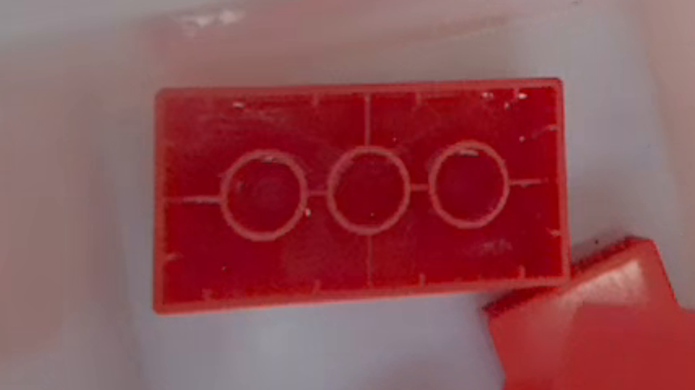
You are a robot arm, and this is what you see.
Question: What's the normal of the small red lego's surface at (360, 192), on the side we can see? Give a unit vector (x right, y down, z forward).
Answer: [-0.02, 0.05, -1.00]

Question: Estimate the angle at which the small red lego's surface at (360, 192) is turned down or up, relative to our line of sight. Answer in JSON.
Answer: {"direction": "down", "degrees": 3}

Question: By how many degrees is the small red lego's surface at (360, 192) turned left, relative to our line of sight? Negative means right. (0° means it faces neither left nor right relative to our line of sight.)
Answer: 1

